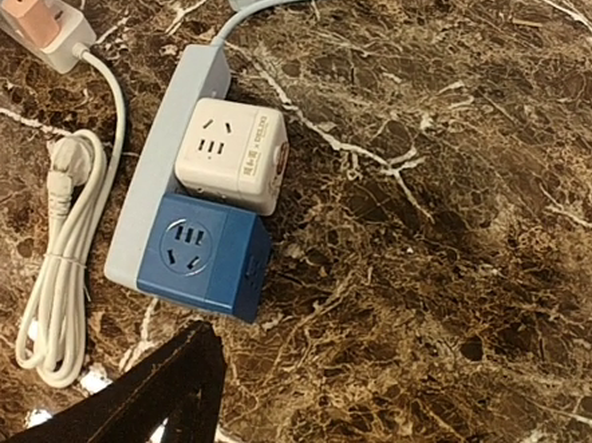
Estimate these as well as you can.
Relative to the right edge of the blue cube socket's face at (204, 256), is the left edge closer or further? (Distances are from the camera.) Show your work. Normal (right, down, forward): x=-0.11, y=-0.33, z=-0.94
Result: further
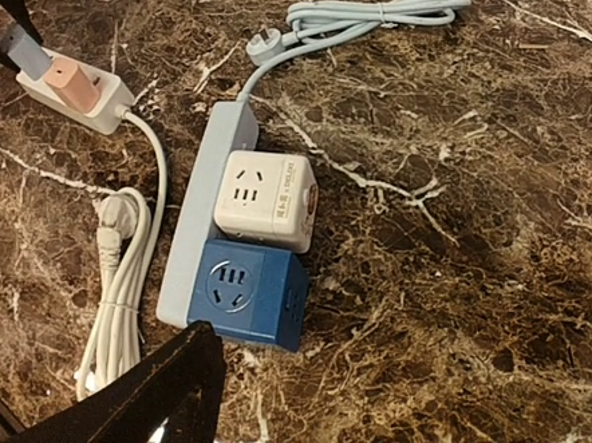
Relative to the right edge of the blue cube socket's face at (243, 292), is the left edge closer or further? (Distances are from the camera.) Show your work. Normal (right, down, forward): x=-0.22, y=-0.38, z=-0.90
Result: further
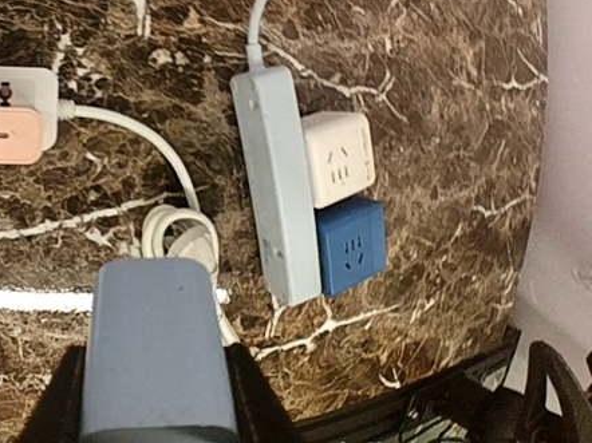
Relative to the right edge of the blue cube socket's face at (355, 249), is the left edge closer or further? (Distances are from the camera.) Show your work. Normal (right, down, forward): x=0.56, y=0.21, z=-0.80
Result: closer
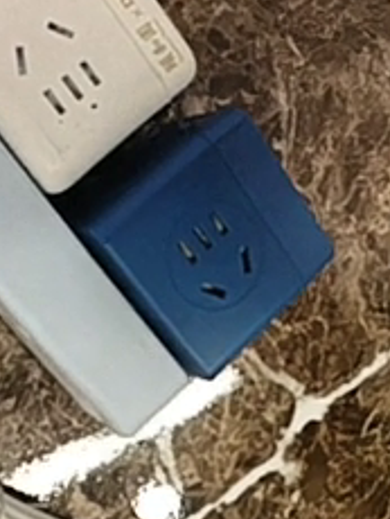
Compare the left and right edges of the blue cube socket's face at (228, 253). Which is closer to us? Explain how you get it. Normal (right, down, forward): x=0.44, y=0.06, z=-0.90
Result: left
